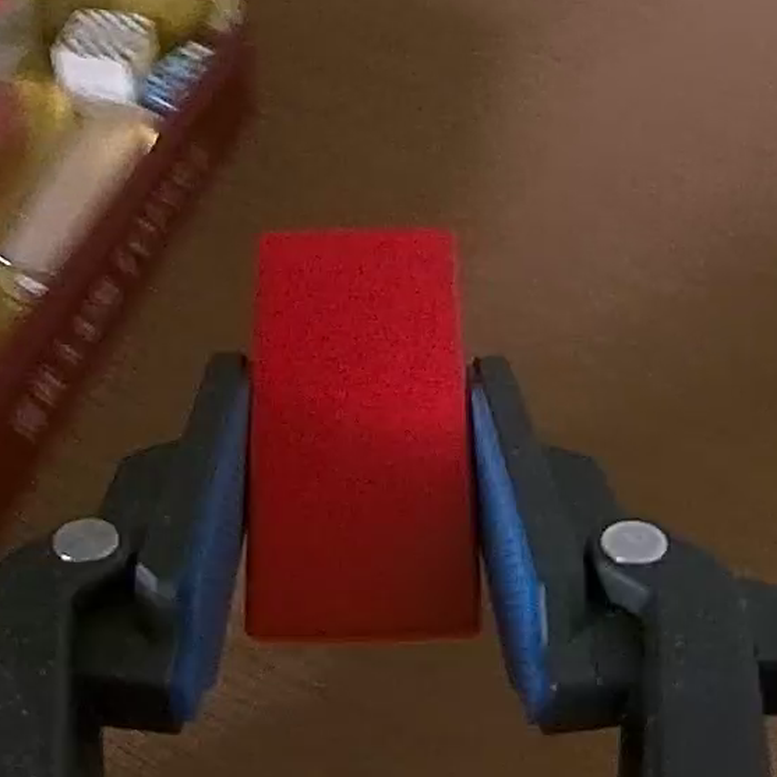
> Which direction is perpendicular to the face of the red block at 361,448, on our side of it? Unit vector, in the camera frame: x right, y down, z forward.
(0.00, -0.34, -0.94)
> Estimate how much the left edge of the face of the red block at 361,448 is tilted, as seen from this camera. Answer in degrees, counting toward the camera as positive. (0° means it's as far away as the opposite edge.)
-1
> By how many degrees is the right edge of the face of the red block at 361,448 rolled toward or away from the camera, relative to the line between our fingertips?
2 deg toward the camera
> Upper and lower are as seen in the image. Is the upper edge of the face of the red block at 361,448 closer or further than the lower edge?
Further
